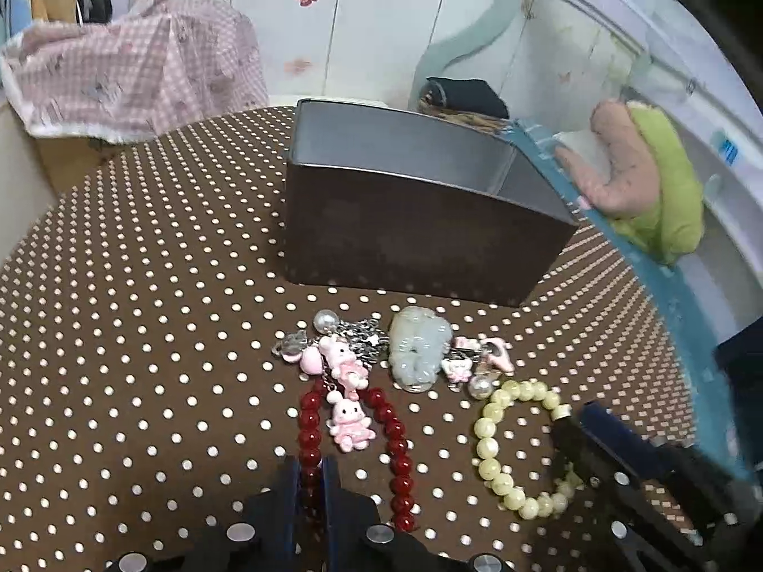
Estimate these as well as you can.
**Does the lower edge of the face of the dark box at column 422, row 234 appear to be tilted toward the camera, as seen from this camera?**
no

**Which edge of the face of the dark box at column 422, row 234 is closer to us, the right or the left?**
left

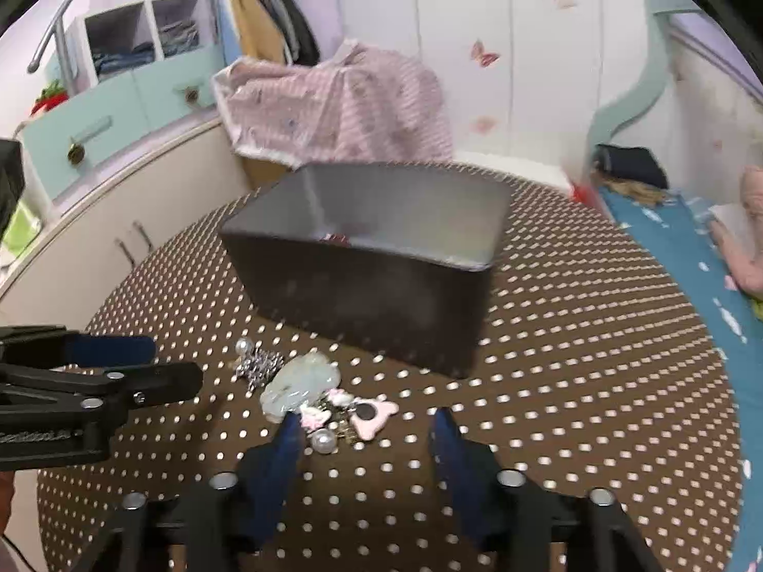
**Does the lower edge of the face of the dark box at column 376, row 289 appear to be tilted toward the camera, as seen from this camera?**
no

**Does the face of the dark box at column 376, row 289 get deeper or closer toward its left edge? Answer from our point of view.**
deeper

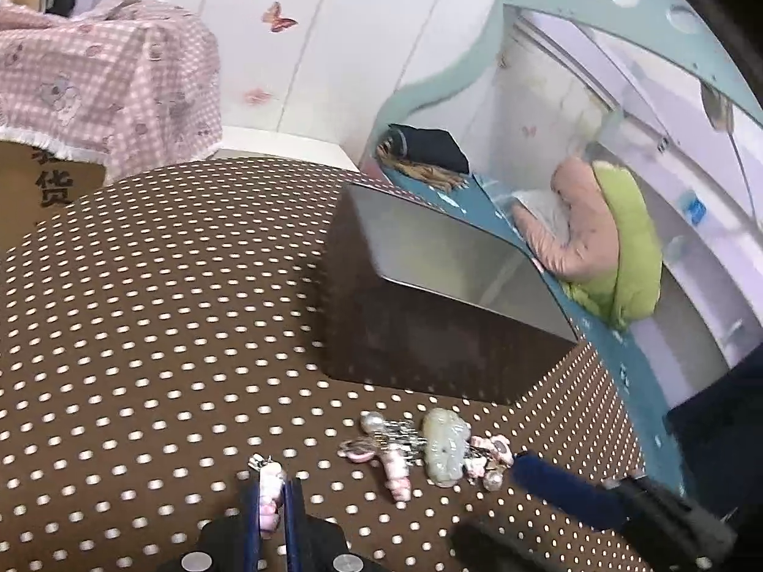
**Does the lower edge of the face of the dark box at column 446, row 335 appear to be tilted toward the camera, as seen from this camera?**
no

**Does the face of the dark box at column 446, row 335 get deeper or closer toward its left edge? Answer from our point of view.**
closer

